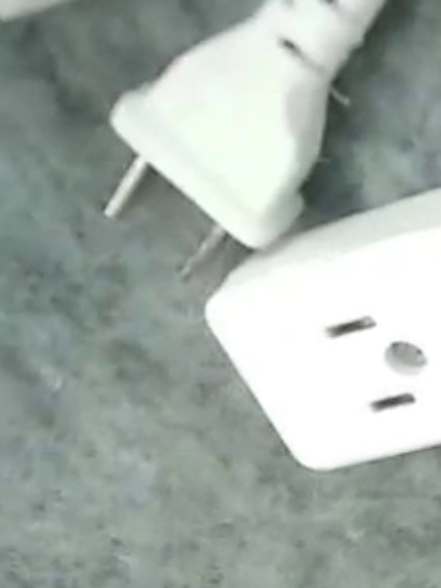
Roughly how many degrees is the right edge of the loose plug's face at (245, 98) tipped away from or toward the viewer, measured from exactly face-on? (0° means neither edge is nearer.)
26° toward
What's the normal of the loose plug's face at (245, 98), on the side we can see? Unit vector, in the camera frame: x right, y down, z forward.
x=-0.46, y=0.18, z=-0.87
